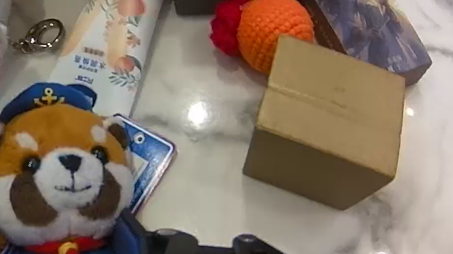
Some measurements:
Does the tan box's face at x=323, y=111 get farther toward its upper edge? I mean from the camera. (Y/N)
Y
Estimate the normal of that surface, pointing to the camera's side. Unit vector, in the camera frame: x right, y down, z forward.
x=0.02, y=-0.36, z=-0.93
